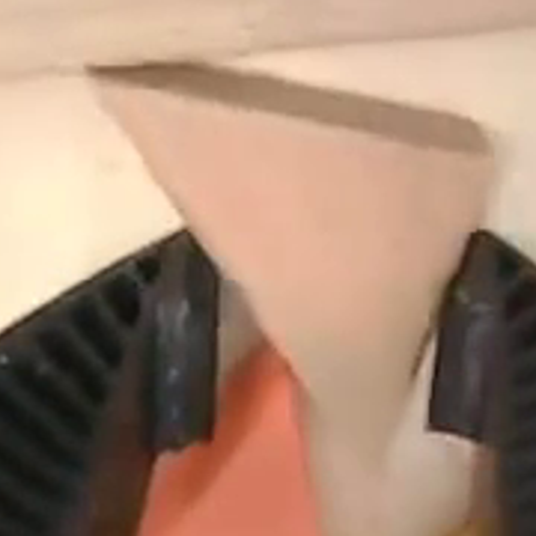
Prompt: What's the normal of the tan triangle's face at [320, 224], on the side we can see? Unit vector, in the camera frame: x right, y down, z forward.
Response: x=0.15, y=0.49, z=-0.86

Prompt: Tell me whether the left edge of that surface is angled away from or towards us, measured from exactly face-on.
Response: Towards

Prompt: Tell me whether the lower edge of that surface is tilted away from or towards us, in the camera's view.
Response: Away

